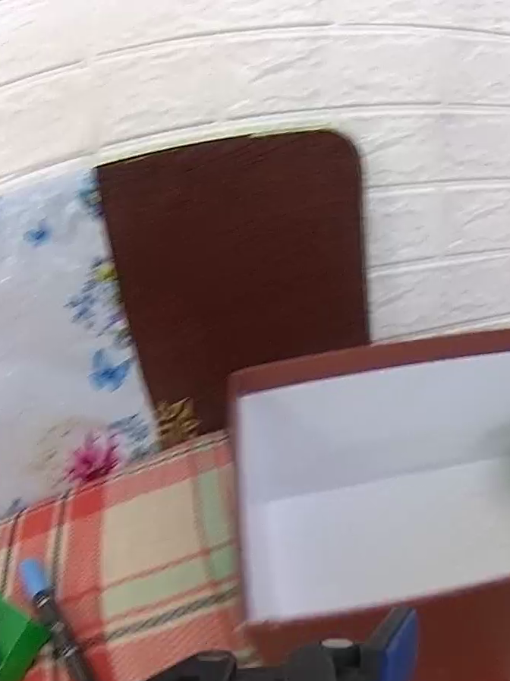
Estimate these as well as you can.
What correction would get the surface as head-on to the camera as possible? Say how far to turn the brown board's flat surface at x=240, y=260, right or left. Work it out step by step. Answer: Normal (right, down, forward): (0.21, 0.30, -0.93)
Result: Turn it 11 degrees left.
